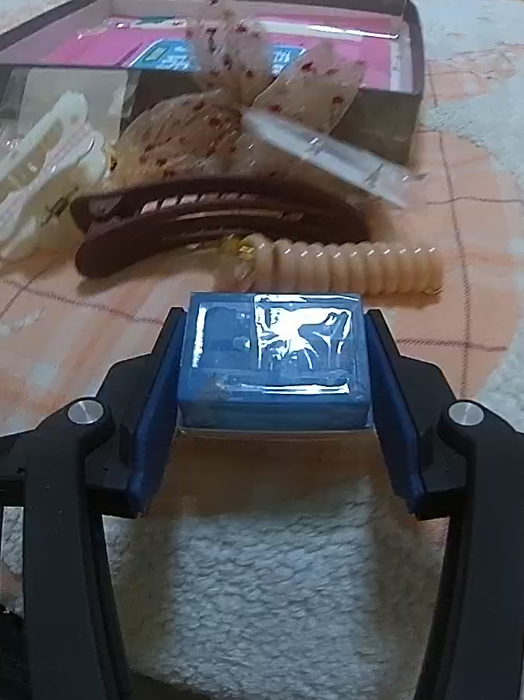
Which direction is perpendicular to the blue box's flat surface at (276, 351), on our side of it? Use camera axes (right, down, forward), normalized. (0.01, -0.47, -0.88)
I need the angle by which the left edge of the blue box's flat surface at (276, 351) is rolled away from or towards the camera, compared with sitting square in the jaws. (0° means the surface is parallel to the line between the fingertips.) towards by 2°
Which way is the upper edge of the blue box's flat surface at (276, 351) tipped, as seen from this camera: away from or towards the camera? away
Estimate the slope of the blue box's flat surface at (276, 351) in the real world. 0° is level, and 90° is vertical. 7°
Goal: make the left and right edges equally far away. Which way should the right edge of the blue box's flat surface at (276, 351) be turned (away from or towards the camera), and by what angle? turn it towards the camera by 2°
